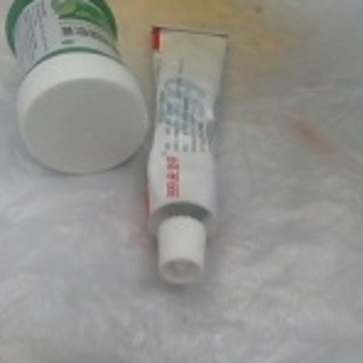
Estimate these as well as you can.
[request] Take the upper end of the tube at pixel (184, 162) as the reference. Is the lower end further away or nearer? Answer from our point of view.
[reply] Nearer
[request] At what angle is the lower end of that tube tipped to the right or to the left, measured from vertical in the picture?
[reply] Left by 3 degrees
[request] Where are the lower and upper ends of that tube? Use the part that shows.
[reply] (178, 283) and (189, 30)
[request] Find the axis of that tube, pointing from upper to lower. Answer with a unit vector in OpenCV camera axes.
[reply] x=-0.04, y=0.69, z=-0.72
